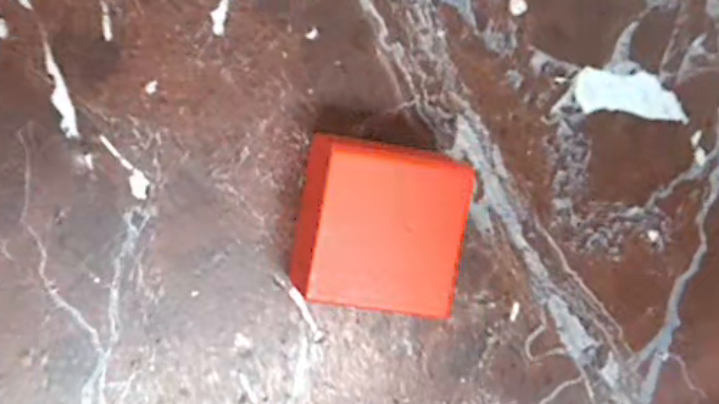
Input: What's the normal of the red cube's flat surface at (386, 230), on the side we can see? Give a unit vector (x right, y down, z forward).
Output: (0.30, 0.19, -0.94)
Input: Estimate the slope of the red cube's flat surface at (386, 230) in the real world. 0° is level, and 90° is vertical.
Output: 1°
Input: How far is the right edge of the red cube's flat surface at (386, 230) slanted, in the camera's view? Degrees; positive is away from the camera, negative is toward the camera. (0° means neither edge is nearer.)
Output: 19
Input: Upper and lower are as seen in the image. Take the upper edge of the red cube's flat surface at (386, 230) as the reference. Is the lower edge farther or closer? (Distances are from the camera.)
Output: Farther
